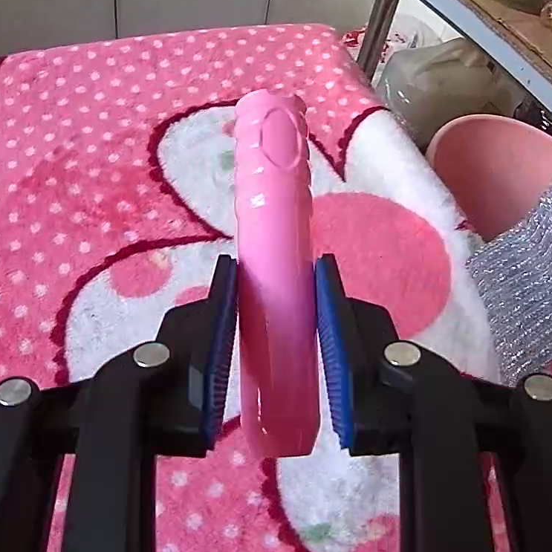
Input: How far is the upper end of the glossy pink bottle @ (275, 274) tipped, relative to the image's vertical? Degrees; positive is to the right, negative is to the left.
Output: -3
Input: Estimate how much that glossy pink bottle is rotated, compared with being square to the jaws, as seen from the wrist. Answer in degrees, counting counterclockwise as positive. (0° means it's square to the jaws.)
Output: 4
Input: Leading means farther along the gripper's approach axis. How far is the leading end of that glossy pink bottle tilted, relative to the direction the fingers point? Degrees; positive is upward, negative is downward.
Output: 48
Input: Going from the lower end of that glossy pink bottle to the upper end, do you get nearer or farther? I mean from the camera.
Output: farther
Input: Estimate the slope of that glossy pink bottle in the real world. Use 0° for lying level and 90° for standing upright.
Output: 18°
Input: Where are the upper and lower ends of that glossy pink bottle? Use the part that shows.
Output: (266, 89) and (285, 456)
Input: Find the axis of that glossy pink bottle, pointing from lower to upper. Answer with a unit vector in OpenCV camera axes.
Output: (-0.05, -0.98, 0.20)
